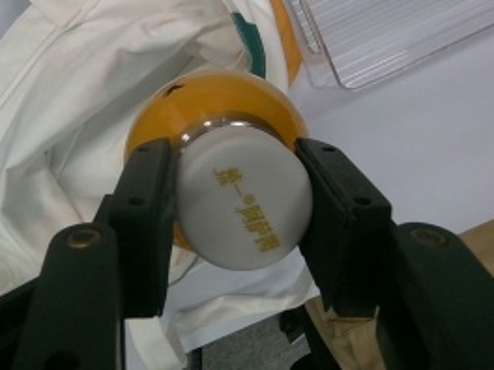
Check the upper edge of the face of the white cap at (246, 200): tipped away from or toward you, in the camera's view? toward me
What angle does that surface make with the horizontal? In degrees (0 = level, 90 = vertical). 3°
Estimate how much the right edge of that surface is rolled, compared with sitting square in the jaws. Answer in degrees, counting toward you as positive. -1
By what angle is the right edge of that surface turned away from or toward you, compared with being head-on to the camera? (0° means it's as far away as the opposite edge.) 8° away from me
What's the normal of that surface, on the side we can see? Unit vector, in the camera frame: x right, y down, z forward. (0.14, 0.29, -0.95)
